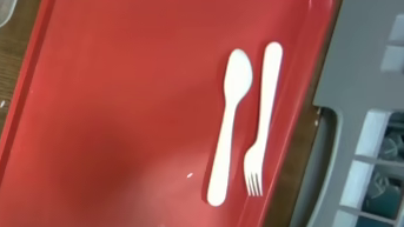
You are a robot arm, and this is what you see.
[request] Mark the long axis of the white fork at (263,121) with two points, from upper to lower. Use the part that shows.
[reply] (277,42) and (249,195)
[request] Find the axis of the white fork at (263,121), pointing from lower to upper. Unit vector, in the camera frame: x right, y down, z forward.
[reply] (0.14, -0.99, 0.02)
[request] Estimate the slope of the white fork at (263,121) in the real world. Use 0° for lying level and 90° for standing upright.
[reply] 0 degrees.
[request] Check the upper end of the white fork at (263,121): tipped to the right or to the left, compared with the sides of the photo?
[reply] To the right.
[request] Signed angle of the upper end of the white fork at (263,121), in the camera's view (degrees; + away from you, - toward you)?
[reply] 1
